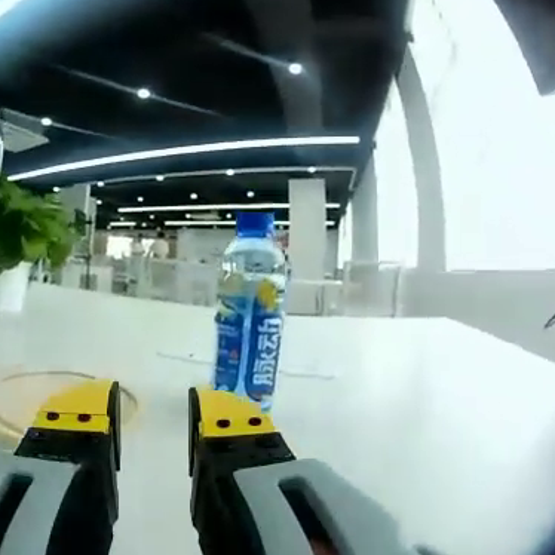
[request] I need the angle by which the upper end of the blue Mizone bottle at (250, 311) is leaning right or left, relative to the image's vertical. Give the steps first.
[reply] Ends: upper (253, 212); lower (240, 409)
Result: right by 4°
